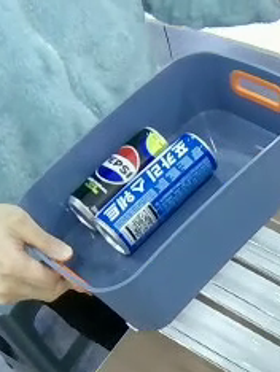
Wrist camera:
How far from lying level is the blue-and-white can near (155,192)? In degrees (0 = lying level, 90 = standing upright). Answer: 2 degrees.
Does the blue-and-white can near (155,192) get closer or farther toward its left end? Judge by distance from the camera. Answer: Closer.
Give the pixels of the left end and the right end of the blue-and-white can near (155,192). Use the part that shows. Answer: (106,241) and (206,145)
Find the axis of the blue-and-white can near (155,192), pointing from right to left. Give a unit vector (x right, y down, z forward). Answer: x=-0.69, y=0.66, z=-0.28
